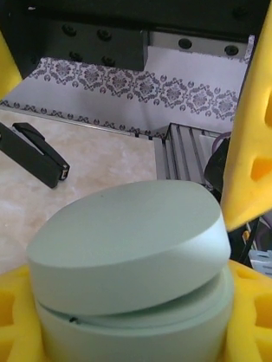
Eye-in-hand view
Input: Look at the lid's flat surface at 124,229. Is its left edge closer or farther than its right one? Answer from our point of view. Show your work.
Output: Normal (right, down, forward): x=-0.20, y=-0.94, z=-0.28
Result: Farther.
